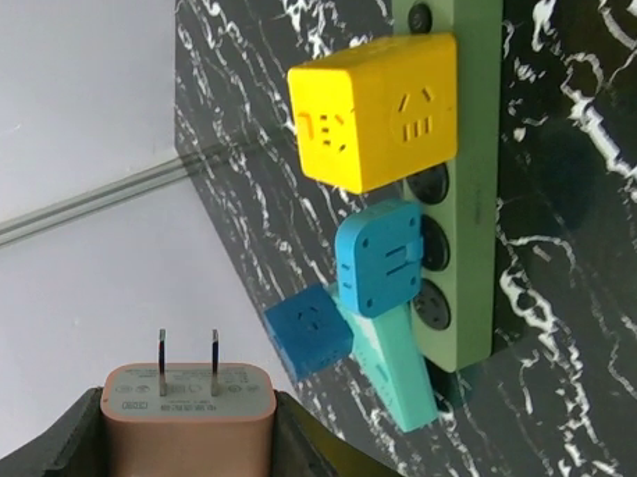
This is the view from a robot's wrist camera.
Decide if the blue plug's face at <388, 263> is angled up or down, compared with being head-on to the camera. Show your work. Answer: Normal (right, down, forward): [0.61, 0.26, -0.75]
Result: Down
